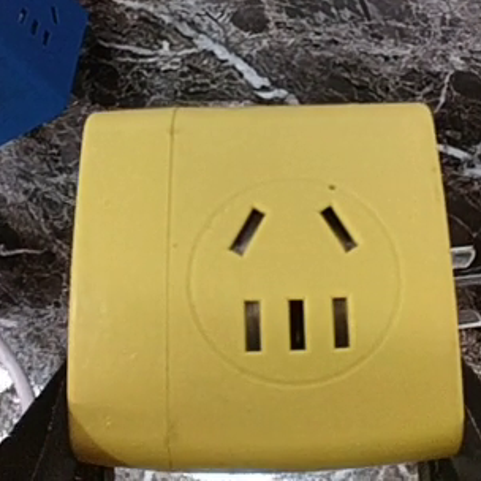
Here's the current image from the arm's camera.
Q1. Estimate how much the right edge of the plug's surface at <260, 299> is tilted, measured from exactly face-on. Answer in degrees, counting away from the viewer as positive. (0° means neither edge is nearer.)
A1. -1

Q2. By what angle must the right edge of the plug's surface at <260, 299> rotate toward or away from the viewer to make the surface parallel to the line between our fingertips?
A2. Turn it toward the viewer by 1 deg.

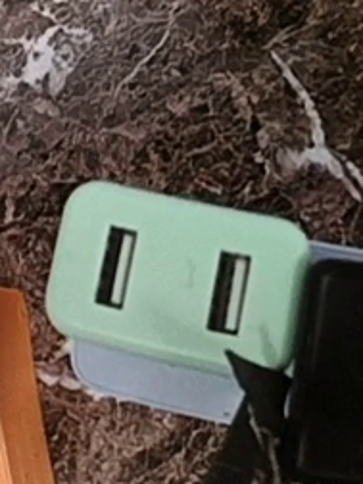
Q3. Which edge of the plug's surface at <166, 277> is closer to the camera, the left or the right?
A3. The right edge.

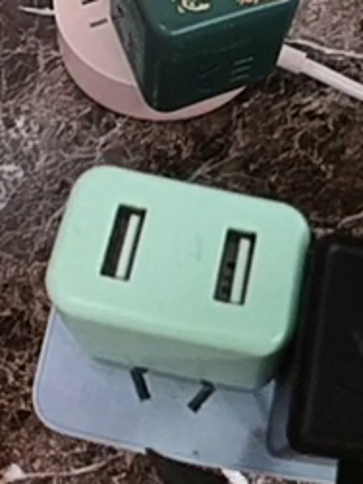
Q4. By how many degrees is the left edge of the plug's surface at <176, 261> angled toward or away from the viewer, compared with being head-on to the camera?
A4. Away from the viewer by 4 deg.

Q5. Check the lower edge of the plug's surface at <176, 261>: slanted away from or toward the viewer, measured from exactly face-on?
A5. Toward the viewer.

